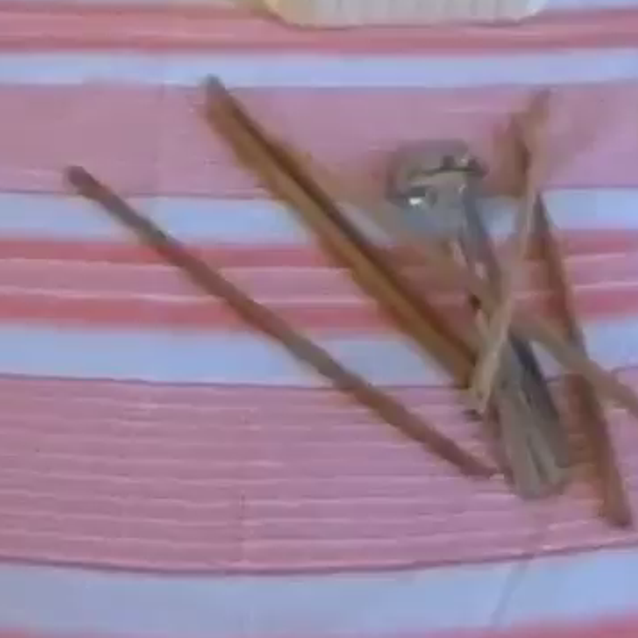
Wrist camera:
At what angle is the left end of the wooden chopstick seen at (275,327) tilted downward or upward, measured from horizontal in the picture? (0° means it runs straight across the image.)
up by 36 degrees
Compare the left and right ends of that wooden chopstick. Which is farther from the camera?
left
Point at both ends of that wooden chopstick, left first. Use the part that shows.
(67,167) and (488,476)
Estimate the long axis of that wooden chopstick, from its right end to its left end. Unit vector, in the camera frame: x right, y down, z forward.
(-0.73, -0.53, 0.42)
